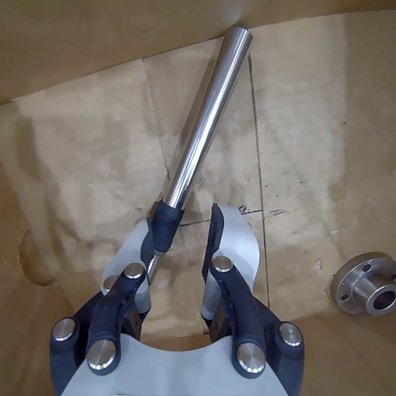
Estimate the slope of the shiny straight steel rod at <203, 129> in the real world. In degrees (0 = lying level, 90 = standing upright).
3°

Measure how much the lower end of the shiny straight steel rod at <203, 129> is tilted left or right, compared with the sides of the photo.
22° left

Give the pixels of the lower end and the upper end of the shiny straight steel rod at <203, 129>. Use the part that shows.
<172, 207> and <243, 27>

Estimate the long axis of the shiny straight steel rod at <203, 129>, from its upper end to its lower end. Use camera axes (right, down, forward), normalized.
x=-0.39, y=0.91, z=0.17

